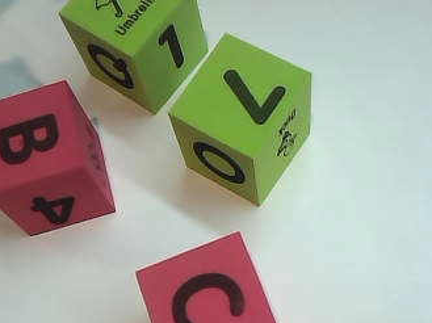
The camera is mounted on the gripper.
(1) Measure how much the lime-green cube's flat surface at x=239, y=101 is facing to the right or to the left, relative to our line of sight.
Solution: To the left by 7 degrees.
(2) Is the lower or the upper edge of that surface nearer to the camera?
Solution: The lower edge.
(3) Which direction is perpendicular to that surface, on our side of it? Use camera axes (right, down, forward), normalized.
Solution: x=-0.14, y=-0.48, z=-0.86
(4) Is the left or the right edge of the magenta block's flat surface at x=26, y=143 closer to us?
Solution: The right edge.
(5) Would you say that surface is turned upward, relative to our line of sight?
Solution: Yes.
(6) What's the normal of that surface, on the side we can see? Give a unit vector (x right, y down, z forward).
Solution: x=-0.14, y=-0.49, z=-0.86
